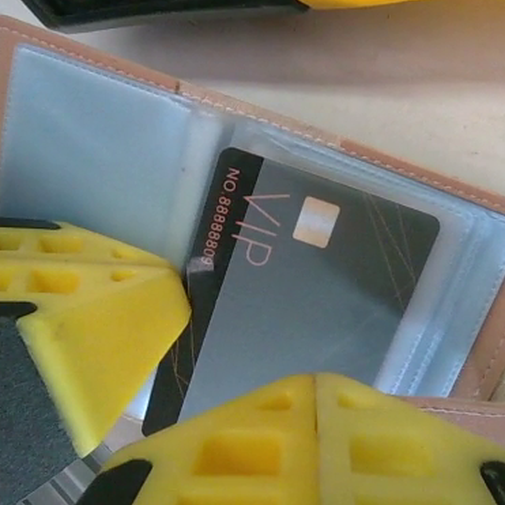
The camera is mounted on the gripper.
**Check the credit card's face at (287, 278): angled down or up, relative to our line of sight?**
Down.

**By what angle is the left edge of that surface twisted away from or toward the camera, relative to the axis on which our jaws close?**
5 degrees away.

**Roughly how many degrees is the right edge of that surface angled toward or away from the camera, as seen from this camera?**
9 degrees toward.

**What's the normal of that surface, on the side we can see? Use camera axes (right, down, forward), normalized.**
x=-0.21, y=0.24, z=-0.95

